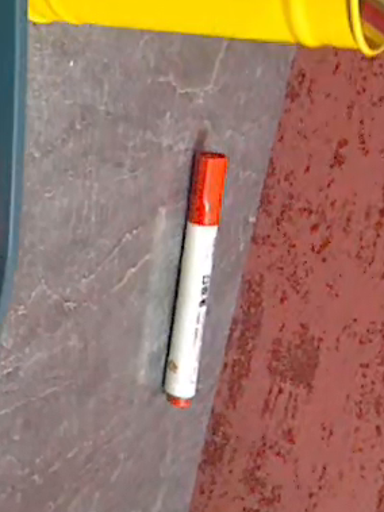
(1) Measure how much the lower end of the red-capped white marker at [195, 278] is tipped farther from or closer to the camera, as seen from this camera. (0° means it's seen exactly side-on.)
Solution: 18 degrees farther
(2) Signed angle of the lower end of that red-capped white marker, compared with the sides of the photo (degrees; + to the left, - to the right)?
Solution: 8
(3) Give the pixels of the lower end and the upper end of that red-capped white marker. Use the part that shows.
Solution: [177, 406] and [212, 152]
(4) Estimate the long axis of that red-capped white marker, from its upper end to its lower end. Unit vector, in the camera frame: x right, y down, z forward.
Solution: [-0.15, 0.95, 0.28]
